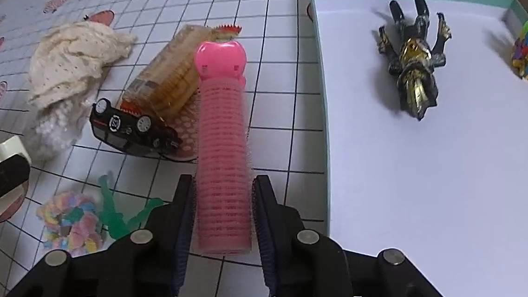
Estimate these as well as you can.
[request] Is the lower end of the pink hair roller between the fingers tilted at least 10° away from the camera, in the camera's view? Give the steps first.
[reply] Ends: lower (x=224, y=255); upper (x=222, y=40)
Axis, upper to lower (right, down, forward): x=0.07, y=0.93, z=-0.37
Result: No.
